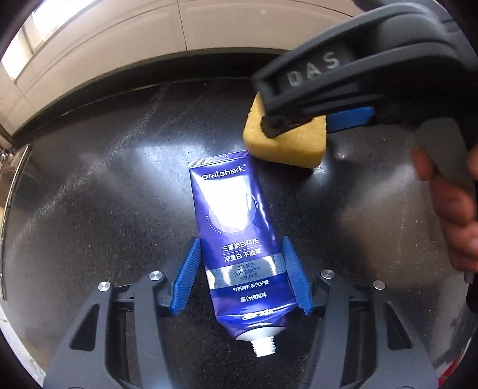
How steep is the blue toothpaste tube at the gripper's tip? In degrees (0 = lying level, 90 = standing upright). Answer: 6 deg
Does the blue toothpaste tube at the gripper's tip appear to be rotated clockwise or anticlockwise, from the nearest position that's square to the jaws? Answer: anticlockwise
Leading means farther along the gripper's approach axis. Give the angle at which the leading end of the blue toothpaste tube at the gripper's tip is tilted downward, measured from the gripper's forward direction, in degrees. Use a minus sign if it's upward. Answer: -46
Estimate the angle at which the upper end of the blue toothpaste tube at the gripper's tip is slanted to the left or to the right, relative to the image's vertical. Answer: 15 deg left
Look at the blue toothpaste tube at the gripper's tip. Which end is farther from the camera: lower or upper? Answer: upper
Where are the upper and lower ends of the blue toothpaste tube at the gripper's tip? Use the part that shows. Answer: (216, 155) and (268, 354)
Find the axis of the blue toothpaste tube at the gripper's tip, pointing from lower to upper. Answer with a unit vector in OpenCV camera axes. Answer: (-0.24, -0.85, 0.47)
